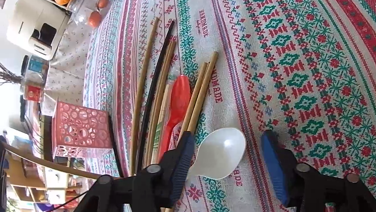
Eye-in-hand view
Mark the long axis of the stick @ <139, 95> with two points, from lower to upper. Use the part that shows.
<132, 174> and <158, 18>
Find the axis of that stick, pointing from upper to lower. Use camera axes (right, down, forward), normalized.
x=-0.14, y=0.99, z=-0.07
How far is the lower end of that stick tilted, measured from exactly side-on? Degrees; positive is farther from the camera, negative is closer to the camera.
-6
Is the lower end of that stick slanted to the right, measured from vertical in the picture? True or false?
False.
